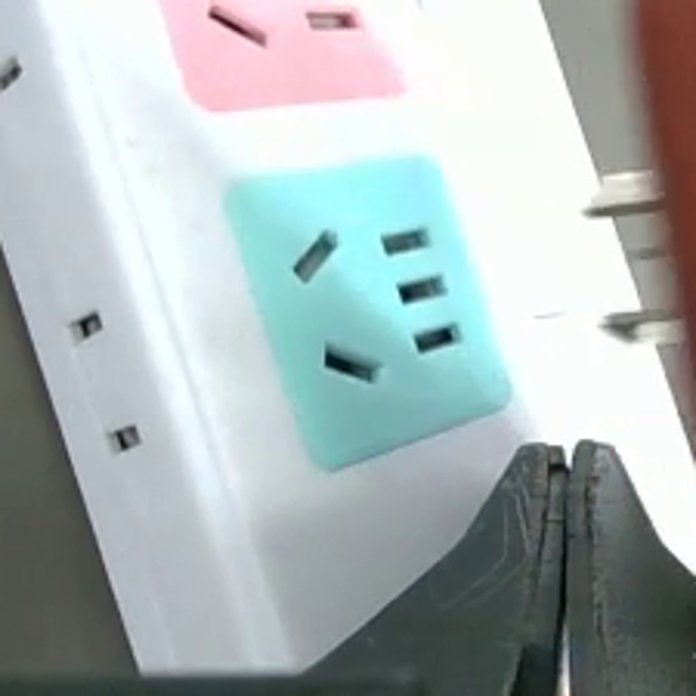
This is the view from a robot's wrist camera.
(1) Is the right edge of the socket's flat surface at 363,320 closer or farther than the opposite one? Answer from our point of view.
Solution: farther
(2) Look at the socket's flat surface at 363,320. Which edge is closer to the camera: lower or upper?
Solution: lower
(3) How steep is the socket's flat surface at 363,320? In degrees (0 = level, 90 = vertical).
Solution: 0 degrees
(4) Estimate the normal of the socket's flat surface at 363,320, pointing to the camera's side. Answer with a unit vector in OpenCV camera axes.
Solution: [0.57, -0.23, -0.79]
